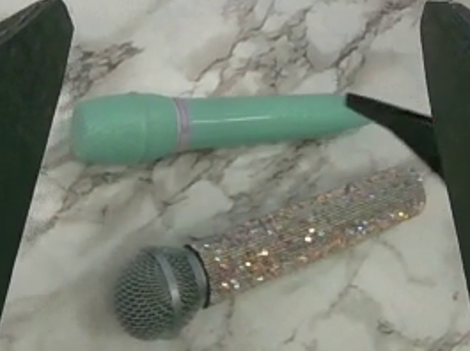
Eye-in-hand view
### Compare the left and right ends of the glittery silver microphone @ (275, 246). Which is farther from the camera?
Right.

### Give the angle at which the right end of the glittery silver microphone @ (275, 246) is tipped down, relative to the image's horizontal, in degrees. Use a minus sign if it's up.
-23

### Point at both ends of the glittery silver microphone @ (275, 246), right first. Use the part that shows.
(423, 182) and (116, 314)

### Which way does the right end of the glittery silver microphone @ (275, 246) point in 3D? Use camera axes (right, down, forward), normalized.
[0.82, -0.26, 0.51]

